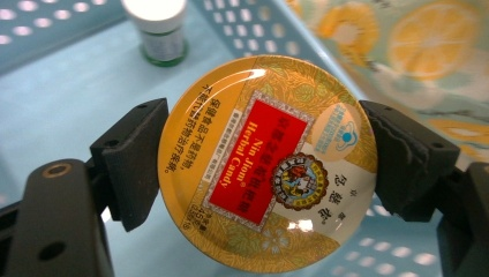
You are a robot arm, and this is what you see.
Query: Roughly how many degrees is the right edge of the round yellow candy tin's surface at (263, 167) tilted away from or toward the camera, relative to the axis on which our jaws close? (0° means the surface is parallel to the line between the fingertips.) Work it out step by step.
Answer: Normal (right, down, forward): [-0.01, 0.04, -1.00]
Line between the fingertips: [1.00, 0.00, 0.00]
Result: Toward the camera by 1 degree
